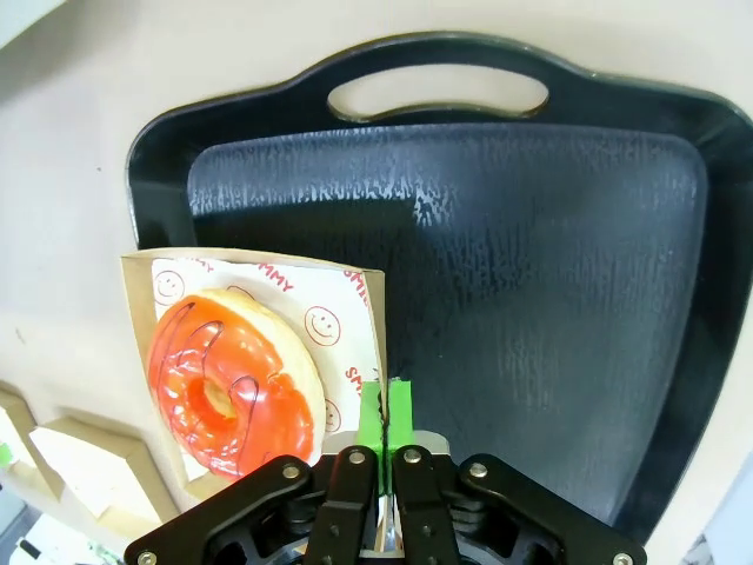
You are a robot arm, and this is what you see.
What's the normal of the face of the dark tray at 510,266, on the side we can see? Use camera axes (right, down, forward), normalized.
[-0.18, 0.37, -0.91]
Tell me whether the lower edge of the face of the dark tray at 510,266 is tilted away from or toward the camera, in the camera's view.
Away from the camera.
